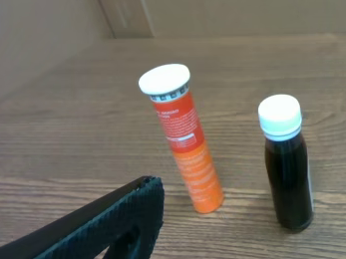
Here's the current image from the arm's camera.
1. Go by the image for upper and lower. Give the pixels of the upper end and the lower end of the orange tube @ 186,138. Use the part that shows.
160,66 and 212,212
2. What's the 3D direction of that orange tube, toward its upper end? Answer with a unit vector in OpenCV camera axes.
(-0.29, -0.76, -0.58)
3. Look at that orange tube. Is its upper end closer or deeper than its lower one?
closer
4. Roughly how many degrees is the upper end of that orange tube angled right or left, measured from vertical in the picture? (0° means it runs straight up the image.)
left by 20 deg
